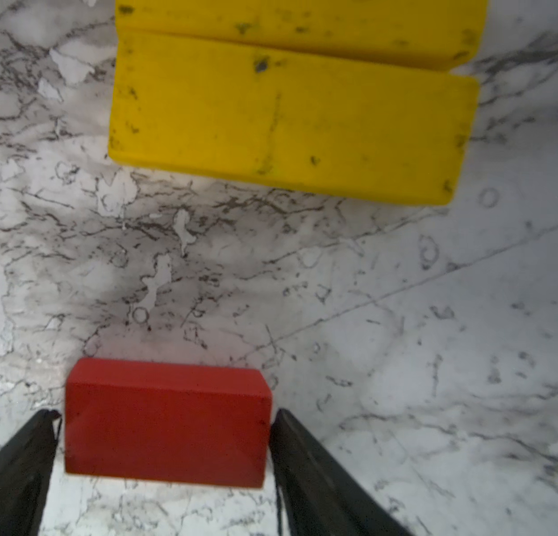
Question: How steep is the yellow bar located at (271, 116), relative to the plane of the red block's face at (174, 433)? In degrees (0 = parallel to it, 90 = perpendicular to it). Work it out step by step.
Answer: Ends: left (111, 92); right (477, 147)
Axis, right to left (right, down, forward): (-0.93, -0.14, -0.34)
Other normal: (0.33, 0.15, -0.93)
Result: 0°

